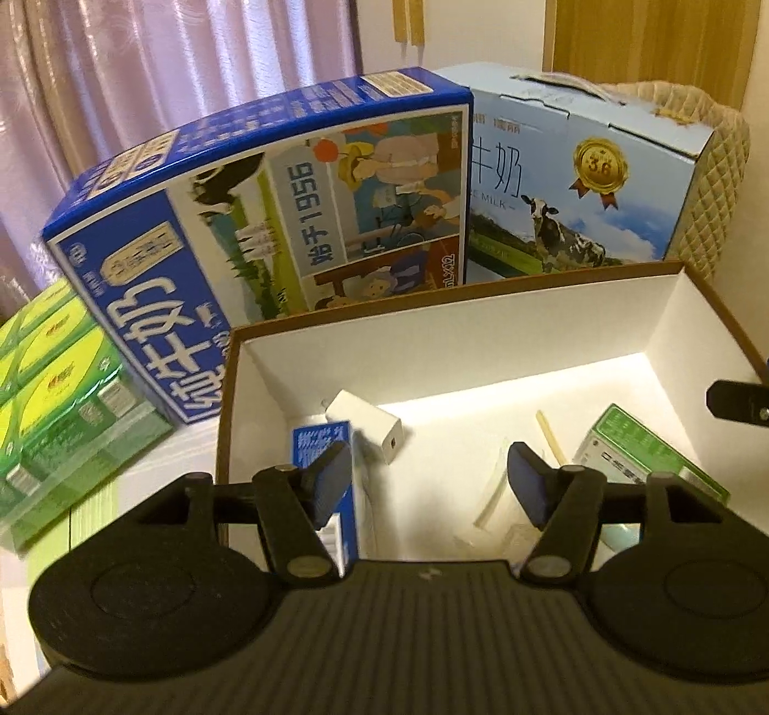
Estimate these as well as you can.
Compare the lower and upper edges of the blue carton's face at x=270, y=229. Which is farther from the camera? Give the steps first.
Normal (right, down, forward): [0.31, 0.73, -0.61]
Result: the lower edge
